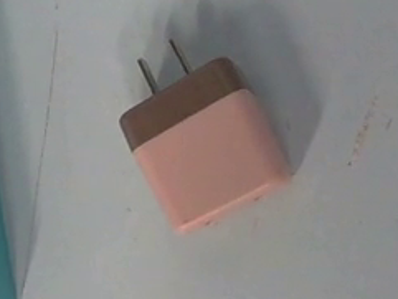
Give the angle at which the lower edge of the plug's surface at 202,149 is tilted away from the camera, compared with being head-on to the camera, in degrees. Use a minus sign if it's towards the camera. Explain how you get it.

Normal (right, down, forward): (-0.24, -0.05, -0.97)
Result: -3

